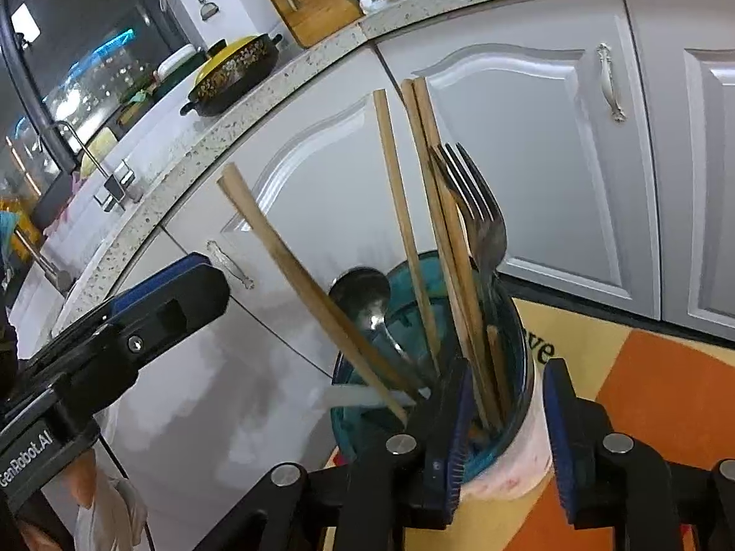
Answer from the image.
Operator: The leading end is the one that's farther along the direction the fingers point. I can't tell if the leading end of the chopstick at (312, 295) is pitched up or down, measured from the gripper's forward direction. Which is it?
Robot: Down.
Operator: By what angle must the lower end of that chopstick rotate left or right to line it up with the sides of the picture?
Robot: Turn it 38 deg left.
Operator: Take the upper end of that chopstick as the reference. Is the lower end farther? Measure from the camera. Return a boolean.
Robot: True
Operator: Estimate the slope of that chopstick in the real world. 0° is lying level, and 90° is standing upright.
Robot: 76 deg.
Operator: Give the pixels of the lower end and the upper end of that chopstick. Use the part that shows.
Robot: (415, 414) and (224, 166)
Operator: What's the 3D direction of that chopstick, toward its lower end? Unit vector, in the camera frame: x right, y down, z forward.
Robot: [0.54, 0.76, 0.36]
